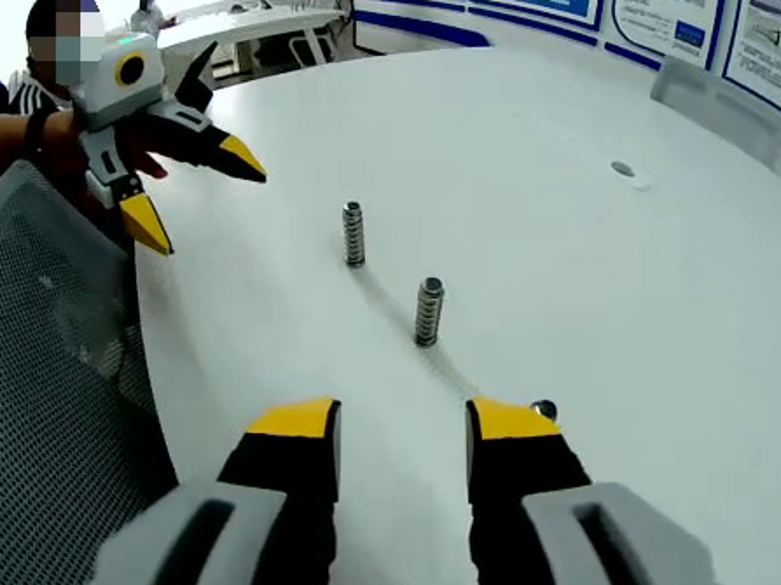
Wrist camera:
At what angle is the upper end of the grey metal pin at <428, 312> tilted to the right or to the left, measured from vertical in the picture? right by 8 degrees
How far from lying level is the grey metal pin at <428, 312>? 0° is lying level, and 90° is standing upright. 89 degrees
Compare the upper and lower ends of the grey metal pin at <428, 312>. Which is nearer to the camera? upper
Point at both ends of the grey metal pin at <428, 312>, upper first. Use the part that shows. <433, 278> and <424, 347>
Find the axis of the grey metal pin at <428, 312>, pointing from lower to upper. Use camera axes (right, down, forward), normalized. (0.01, -0.66, -0.75)
